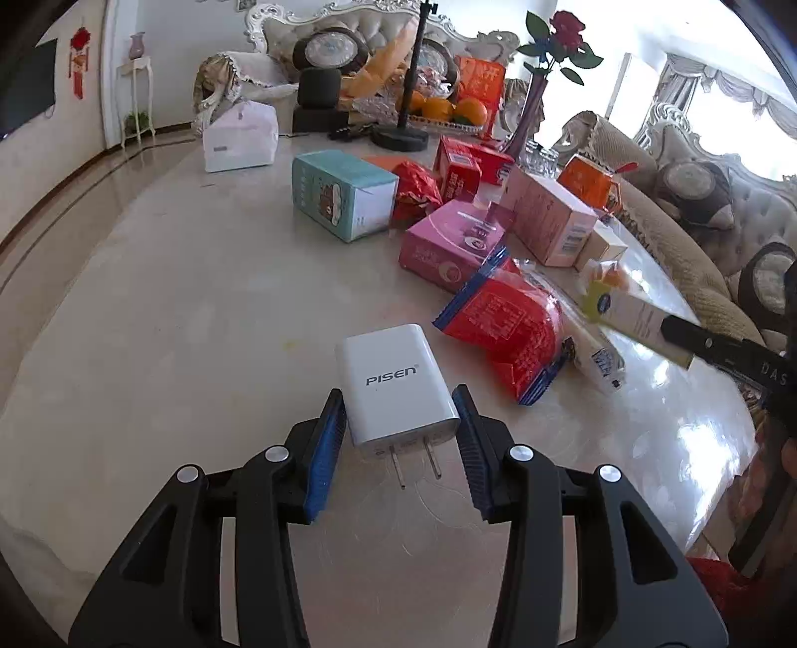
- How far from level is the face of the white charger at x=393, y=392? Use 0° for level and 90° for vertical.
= 12 deg.
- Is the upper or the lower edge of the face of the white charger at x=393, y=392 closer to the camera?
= The lower edge.
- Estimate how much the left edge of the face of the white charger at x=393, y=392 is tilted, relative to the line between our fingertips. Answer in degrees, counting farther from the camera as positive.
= 3
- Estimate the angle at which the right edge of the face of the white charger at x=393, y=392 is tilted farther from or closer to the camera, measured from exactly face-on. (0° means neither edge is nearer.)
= Closer to the camera by 4 deg.
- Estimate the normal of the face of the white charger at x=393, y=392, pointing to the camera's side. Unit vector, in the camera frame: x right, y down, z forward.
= x=-0.04, y=-0.65, z=-0.76
